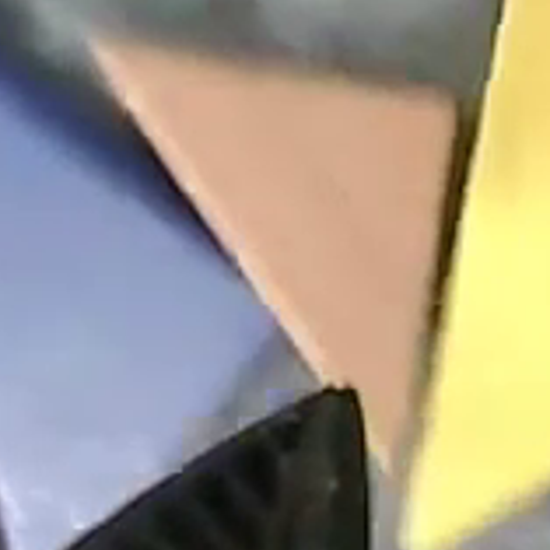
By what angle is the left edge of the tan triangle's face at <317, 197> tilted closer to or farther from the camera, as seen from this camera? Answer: 4° farther.
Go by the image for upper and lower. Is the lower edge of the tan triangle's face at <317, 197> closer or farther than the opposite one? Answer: Farther.
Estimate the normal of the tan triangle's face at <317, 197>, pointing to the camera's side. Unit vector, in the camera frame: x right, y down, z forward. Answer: x=-0.09, y=0.34, z=-0.94
